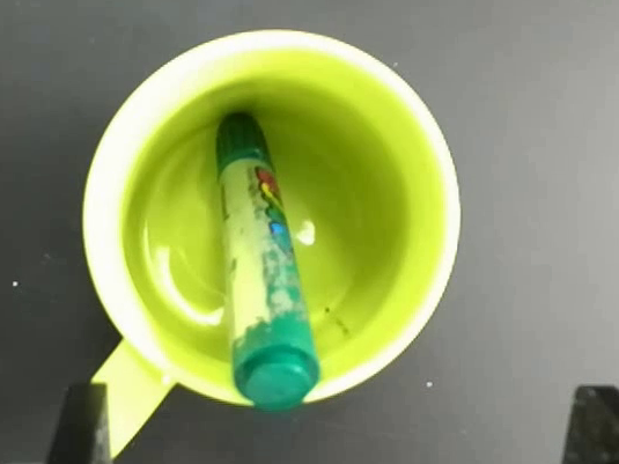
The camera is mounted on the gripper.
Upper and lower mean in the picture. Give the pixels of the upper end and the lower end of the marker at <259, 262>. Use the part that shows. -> <235, 112> and <283, 410>
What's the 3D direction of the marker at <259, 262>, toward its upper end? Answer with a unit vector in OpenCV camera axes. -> x=-0.14, y=-0.56, z=0.82
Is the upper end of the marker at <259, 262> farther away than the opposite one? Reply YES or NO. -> YES
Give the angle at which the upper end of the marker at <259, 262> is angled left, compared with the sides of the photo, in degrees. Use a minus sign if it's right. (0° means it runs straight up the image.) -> 9
